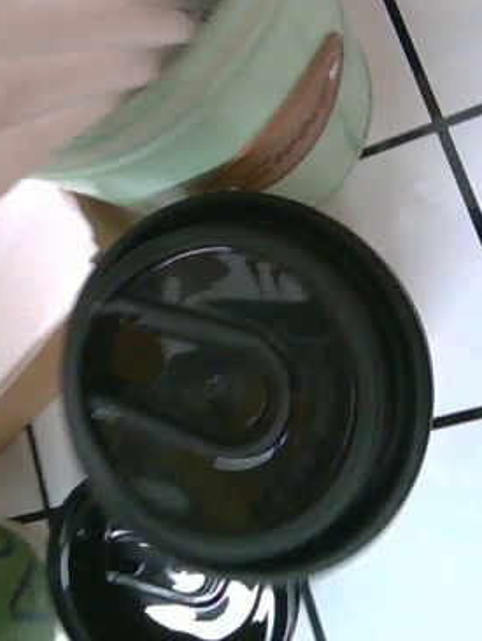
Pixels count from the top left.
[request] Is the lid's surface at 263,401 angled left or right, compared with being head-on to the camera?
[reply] left
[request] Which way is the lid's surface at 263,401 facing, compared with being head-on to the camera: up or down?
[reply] down
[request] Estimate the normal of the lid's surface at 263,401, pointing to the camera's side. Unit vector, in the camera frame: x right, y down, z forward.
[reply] x=-0.23, y=0.08, z=-0.97
